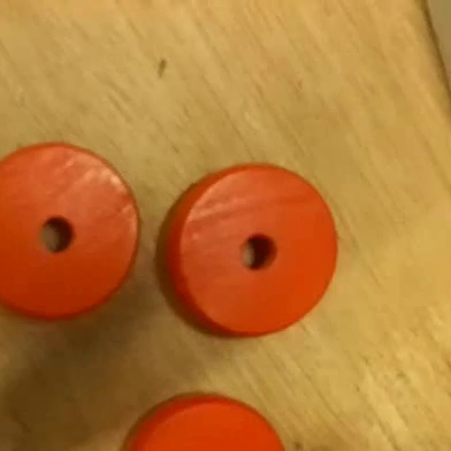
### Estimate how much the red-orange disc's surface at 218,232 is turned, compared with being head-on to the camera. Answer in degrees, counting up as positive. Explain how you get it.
Normal (right, down, forward): (0.30, -0.06, -0.95)
Result: 3

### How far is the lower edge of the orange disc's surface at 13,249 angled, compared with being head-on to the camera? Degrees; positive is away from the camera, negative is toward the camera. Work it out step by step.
Normal (right, down, forward): (0.29, -0.04, -0.96)
Result: -1

